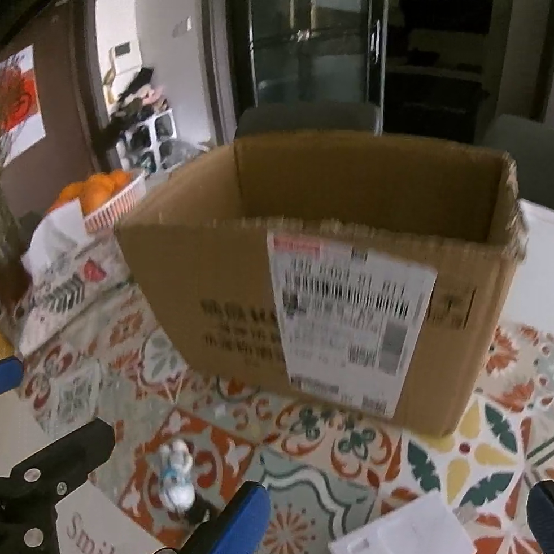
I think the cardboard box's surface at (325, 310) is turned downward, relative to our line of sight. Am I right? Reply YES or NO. YES
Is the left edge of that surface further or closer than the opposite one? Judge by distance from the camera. further
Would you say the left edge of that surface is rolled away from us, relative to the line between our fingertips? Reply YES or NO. YES
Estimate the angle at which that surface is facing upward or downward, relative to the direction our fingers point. down by 41 degrees
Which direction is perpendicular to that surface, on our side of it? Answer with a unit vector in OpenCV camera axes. [-0.47, 0.61, -0.64]
